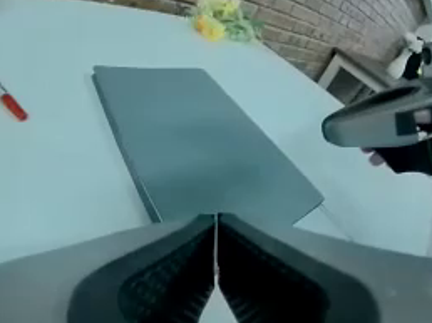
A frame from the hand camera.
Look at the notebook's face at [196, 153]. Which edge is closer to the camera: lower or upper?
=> lower
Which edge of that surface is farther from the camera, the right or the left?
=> right
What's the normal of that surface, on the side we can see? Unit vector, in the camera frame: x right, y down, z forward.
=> [0.38, -0.65, -0.66]
